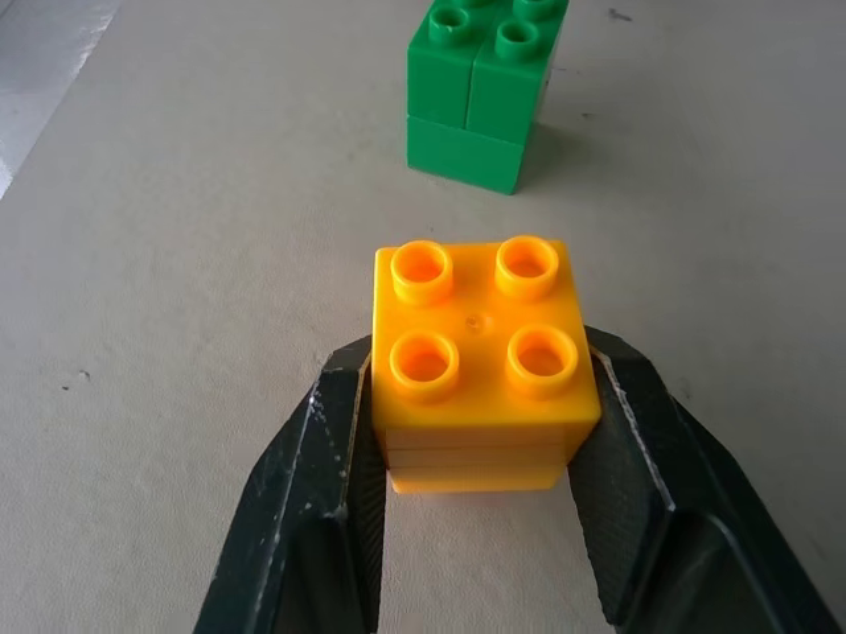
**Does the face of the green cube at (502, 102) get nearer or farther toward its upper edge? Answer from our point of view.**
Nearer.

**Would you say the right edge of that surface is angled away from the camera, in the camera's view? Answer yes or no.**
No.

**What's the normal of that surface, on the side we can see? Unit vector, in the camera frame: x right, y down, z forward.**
(-0.30, 0.83, -0.47)

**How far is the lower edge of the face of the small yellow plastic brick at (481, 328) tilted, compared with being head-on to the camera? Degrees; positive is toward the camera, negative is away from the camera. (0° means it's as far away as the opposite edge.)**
28

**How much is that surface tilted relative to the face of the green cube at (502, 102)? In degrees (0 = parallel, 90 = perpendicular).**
89°.

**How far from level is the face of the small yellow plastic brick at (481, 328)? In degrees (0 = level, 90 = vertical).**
4°.

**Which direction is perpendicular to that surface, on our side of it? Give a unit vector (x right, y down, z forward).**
(-0.06, -0.50, -0.87)

